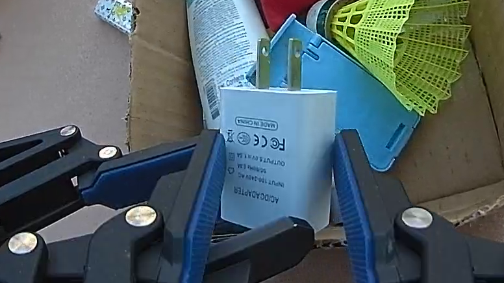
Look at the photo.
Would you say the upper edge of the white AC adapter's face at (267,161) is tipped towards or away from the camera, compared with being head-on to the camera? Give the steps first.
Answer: Normal (right, down, forward): [-0.53, 0.17, -0.83]
Result: towards
